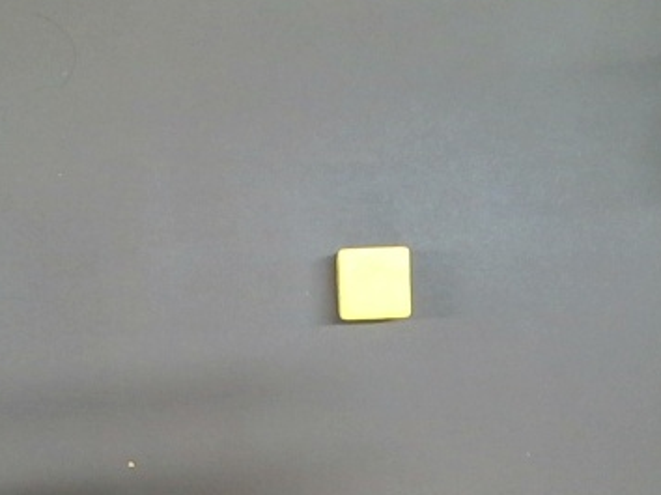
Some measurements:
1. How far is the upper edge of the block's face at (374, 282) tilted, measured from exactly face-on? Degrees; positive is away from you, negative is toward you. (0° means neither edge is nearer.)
3
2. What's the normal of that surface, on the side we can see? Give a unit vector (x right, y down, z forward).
x=-0.04, y=-0.09, z=-0.99
